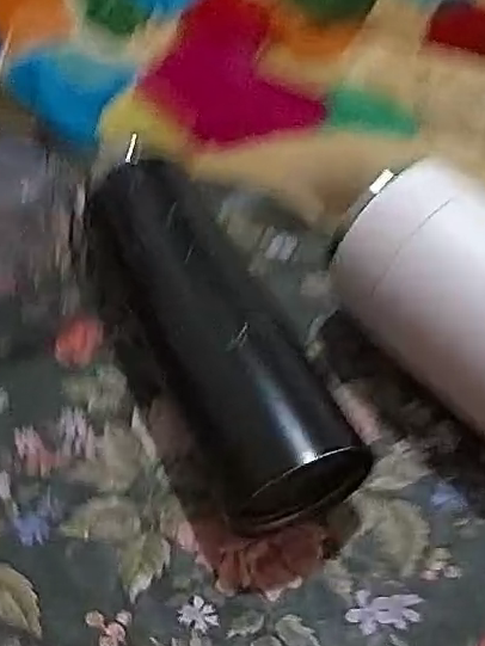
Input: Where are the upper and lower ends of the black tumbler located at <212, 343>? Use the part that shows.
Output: <111, 166> and <318, 517>
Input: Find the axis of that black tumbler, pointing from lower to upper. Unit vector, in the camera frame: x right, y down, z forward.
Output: [-0.44, -0.69, 0.58]
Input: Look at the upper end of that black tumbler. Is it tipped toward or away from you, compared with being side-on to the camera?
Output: Away.
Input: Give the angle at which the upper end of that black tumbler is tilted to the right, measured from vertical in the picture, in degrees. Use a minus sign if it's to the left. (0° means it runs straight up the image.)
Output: -31
